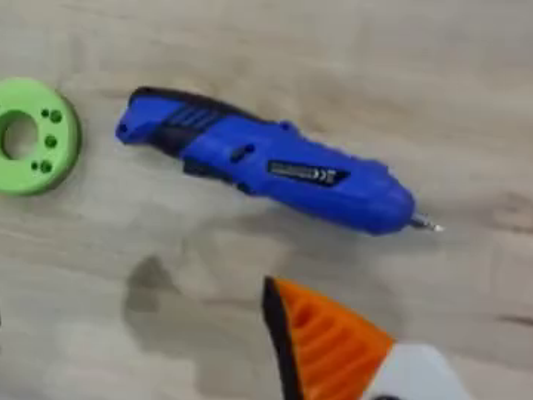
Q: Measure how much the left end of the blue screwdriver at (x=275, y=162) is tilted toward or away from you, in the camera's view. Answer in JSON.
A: {"direction": "away", "degrees": 1}
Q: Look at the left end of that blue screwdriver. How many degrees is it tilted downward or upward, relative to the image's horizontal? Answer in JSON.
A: {"direction": "up", "degrees": 22}
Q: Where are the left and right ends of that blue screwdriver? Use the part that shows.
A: (x=126, y=102) and (x=440, y=230)
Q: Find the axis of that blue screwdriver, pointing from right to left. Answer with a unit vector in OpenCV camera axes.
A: x=-0.91, y=-0.41, z=-0.01
